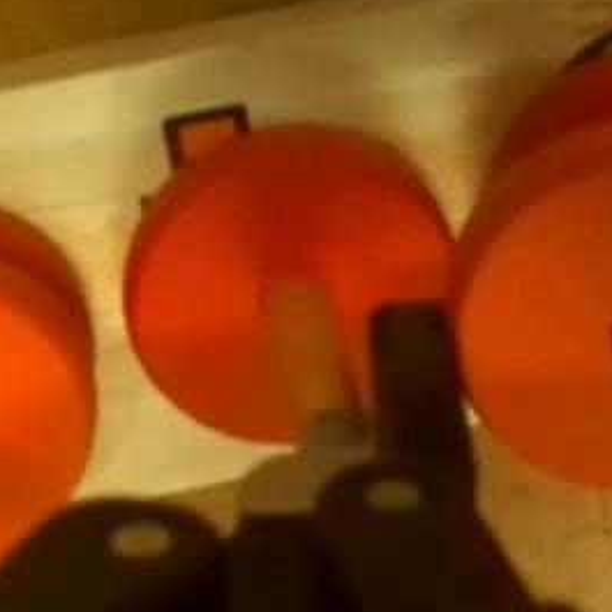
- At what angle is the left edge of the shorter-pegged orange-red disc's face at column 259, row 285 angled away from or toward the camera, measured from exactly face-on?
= 7° toward
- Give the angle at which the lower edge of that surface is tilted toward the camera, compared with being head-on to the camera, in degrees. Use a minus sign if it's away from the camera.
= -24
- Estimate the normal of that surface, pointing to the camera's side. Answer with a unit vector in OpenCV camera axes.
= [0.14, 0.42, -0.90]
